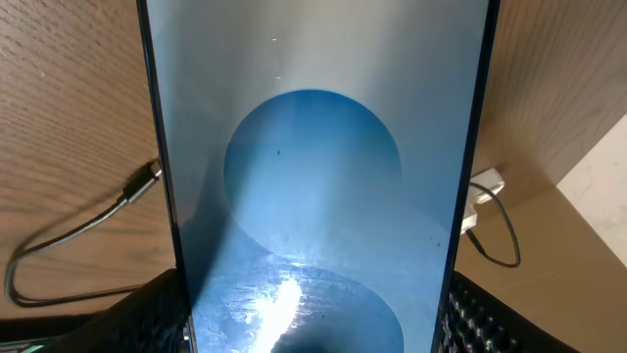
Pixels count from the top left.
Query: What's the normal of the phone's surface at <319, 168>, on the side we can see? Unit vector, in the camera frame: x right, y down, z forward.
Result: [-0.07, 0.32, -0.94]
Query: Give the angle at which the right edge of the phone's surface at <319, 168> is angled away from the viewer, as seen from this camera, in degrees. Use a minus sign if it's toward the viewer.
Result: -3
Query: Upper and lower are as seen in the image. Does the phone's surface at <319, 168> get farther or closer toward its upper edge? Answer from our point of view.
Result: closer
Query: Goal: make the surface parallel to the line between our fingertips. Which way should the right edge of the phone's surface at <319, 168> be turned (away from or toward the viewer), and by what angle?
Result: turn it away from the viewer by 4°
